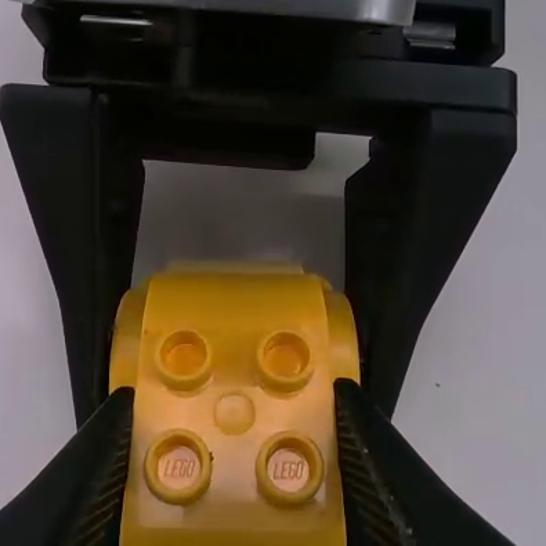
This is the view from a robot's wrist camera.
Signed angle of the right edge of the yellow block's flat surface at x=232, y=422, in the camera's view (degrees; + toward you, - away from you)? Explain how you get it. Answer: Normal (right, down, forward): [0.11, -0.41, -0.91]
Result: -3
